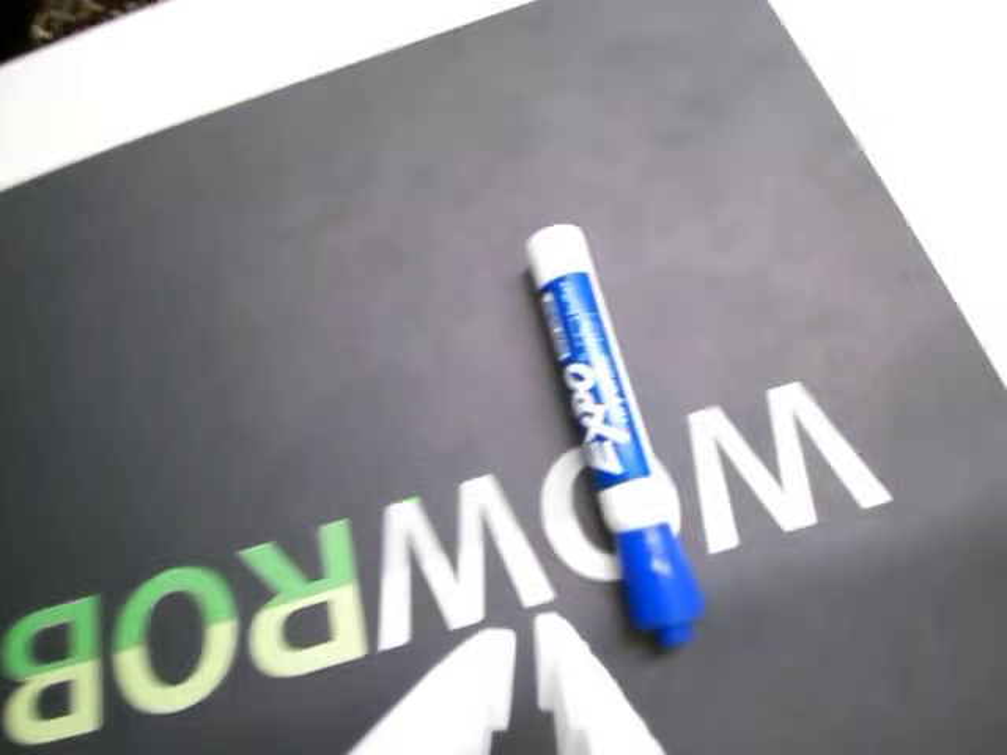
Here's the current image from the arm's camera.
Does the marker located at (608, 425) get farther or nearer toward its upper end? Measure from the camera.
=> farther
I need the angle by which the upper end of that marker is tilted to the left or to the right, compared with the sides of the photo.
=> left by 17 degrees
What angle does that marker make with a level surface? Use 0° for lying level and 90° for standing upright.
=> 3 degrees
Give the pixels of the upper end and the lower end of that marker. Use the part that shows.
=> (546, 227) and (677, 644)
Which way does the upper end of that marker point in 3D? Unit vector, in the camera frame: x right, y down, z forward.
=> x=-0.23, y=-0.91, z=0.33
